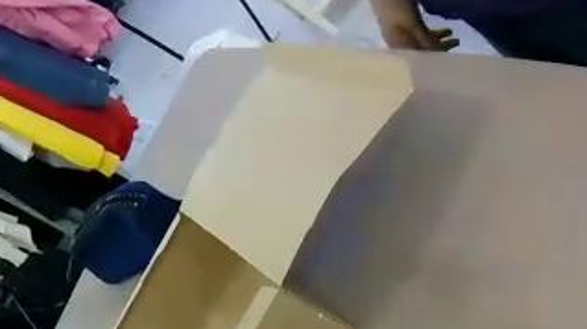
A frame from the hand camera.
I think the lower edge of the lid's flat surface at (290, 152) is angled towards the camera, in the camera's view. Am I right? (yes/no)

Yes.

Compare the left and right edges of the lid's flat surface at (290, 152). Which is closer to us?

Right.

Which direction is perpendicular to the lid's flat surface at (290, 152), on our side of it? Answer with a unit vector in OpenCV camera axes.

[-0.72, -0.51, -0.47]

